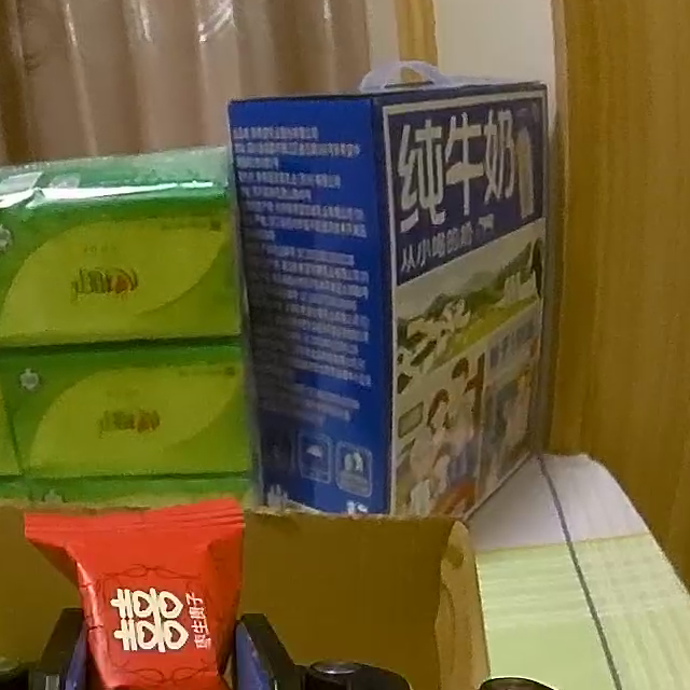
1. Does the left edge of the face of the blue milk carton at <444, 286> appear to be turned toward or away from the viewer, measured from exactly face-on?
toward
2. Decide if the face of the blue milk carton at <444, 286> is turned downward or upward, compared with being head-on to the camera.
down
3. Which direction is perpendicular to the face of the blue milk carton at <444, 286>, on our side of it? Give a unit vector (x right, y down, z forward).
[0.82, 0.18, -0.55]
